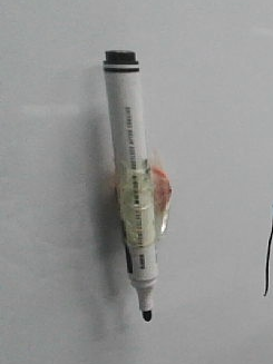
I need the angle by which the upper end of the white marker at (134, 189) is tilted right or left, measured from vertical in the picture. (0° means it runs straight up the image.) left by 6°
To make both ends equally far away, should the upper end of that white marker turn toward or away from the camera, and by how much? turn it away from the camera by 16°
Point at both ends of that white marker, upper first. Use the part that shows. (119, 51) and (148, 321)
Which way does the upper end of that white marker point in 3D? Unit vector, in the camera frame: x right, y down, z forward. (-0.08, -0.97, -0.25)
